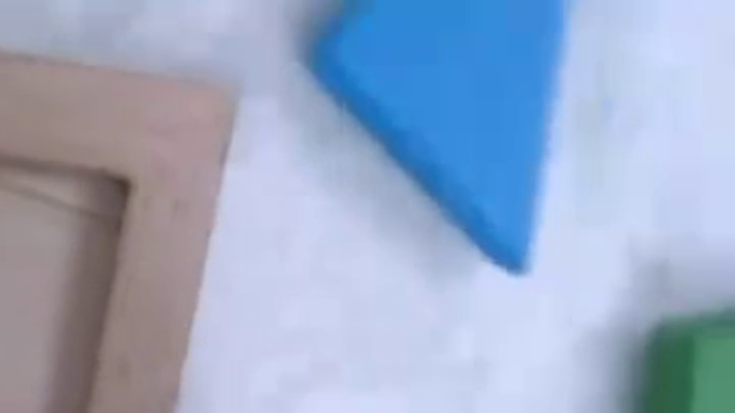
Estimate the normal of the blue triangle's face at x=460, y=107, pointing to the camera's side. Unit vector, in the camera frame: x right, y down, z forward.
[0.24, 0.05, -0.97]

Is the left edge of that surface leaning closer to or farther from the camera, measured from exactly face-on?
closer

